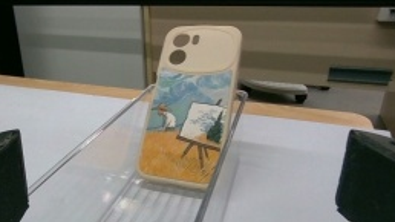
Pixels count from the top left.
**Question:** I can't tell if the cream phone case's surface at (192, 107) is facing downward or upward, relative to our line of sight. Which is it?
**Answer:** Upward

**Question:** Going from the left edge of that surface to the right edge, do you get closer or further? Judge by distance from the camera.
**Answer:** Closer

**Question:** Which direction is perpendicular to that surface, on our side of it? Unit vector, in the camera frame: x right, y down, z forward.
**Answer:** x=-0.17, y=-0.41, z=-0.90

